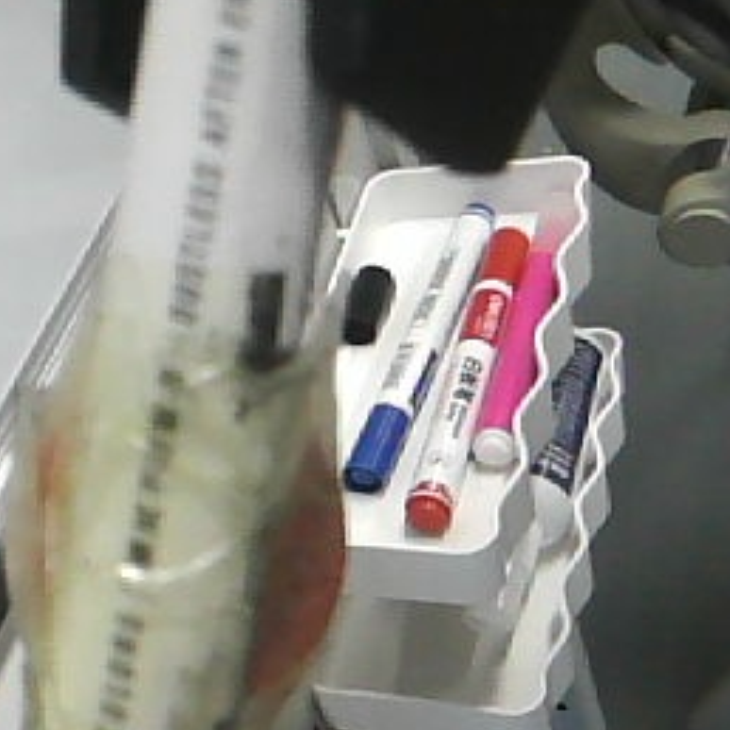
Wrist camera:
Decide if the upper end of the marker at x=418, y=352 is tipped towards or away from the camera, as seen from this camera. away
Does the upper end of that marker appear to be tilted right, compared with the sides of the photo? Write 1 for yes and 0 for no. 1
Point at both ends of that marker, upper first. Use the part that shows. x=481, y=203 and x=359, y=493
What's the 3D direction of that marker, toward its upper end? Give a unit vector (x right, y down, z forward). x=0.28, y=-0.66, z=0.69
